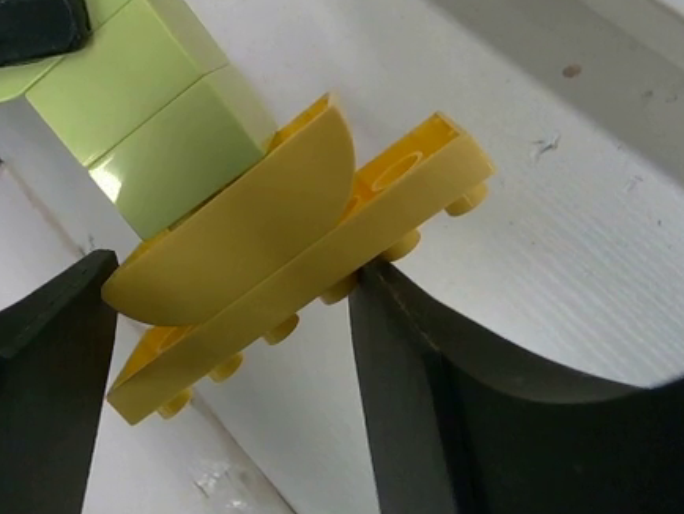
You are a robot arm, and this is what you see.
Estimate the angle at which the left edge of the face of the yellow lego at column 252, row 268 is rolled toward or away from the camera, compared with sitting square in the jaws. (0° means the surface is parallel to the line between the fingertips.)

Away from the camera by 4 degrees.

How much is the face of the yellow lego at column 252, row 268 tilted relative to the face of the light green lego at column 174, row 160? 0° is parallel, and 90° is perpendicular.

6 degrees.

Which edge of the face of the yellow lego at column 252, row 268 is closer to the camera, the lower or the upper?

The upper edge.

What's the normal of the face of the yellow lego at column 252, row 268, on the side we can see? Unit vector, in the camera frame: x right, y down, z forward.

(0.05, 0.35, -0.94)

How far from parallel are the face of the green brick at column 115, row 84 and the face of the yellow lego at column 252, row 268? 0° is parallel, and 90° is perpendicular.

6 degrees.

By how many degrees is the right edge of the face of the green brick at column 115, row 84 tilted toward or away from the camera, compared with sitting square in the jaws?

Toward the camera by 8 degrees.

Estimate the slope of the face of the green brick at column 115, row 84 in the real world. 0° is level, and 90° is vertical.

25 degrees.

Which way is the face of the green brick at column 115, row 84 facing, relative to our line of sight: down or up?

Down.

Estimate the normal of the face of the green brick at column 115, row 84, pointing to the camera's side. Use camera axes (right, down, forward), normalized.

(-0.01, 0.43, -0.90)

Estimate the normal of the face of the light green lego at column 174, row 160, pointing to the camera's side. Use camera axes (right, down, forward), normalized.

(-0.04, 0.41, -0.91)

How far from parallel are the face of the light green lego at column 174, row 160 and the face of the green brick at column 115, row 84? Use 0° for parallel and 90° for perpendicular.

2 degrees.

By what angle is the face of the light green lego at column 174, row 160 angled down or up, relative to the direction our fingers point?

Up by 33 degrees.

